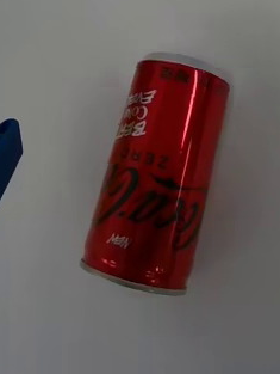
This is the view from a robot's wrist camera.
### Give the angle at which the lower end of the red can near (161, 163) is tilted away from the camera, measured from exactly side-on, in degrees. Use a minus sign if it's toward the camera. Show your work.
Ends: lower (137, 288); upper (182, 56)
Axis, upper to lower (right, down, forward): [-0.20, 0.98, -0.01]
Result: -4

